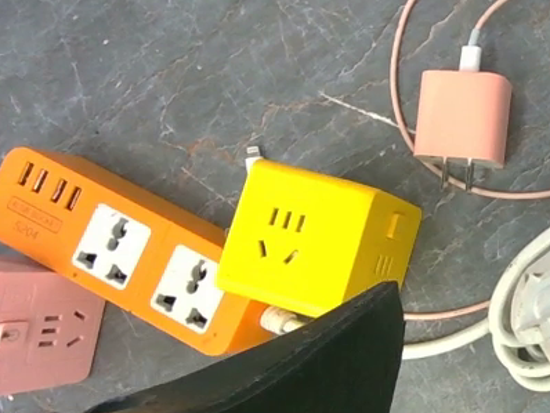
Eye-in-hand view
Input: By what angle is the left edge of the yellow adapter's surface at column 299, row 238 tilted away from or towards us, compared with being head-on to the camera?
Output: Away from us by 30°
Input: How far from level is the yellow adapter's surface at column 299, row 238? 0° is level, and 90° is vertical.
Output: 3°
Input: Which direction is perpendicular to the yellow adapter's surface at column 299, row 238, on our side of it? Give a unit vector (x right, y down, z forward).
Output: [-0.53, -0.16, -0.84]
